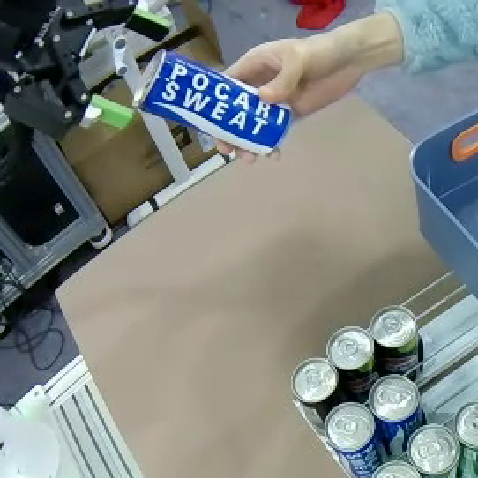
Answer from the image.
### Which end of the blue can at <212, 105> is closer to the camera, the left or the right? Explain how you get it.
Ends: right <281, 138>; left <143, 73>
Axis, left to right (right, down, forward): [0.85, 0.33, 0.41]
Result: Left

